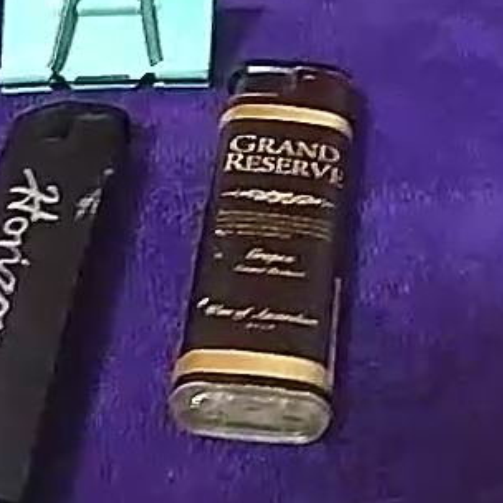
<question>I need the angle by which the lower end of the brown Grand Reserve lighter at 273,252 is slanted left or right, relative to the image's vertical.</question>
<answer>left by 8 degrees</answer>
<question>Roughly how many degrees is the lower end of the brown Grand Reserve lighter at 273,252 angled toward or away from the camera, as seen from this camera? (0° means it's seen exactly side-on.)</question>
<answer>toward by 44 degrees</answer>
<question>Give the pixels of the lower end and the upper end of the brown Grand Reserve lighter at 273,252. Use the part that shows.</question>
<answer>246,443 and 303,62</answer>
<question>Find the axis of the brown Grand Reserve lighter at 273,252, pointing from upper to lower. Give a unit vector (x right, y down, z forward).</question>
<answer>[-0.11, 0.73, -0.67]</answer>
